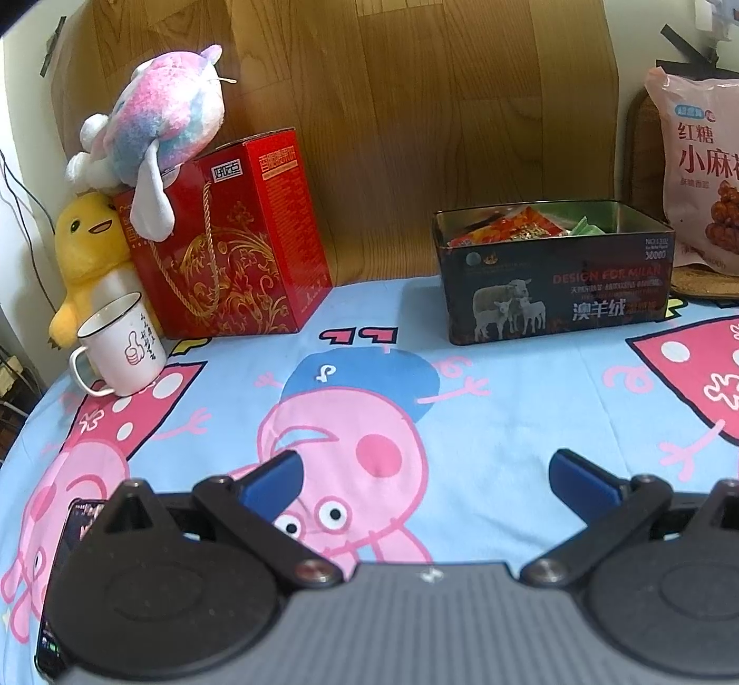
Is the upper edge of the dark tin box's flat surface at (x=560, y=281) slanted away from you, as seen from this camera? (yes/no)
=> No.
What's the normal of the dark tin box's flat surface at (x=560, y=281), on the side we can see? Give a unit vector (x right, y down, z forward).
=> (-0.10, 0.52, -0.85)
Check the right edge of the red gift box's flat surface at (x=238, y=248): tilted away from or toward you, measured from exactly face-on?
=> Toward.
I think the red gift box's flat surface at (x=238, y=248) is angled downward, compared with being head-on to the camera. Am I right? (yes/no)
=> Yes.
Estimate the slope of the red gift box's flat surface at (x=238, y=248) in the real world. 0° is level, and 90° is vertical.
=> 89 deg.
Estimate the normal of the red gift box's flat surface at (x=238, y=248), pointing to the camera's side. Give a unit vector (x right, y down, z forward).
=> (-0.26, 0.56, -0.78)
